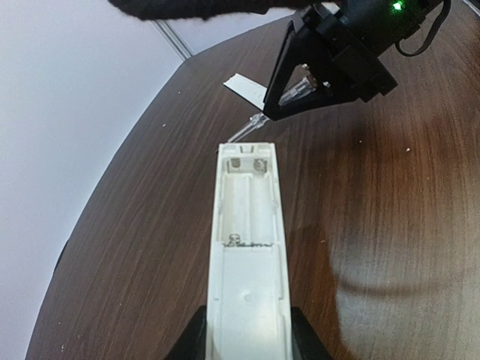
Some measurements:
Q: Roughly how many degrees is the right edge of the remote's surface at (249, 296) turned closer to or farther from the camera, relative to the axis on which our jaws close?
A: 2 degrees closer to the camera
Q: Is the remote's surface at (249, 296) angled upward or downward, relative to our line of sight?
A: Upward
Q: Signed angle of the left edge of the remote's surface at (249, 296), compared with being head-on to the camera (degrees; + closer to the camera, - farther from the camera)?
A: -2
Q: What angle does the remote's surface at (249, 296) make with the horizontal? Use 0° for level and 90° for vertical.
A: 27 degrees
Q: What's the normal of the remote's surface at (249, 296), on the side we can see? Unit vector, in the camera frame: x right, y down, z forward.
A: x=-0.06, y=-0.67, z=-0.74
